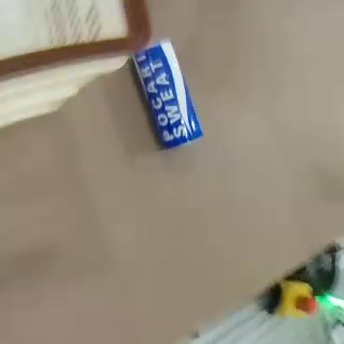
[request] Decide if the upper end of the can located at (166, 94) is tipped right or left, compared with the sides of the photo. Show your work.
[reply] Ends: upper (151, 43); lower (182, 144)
Result: Left.
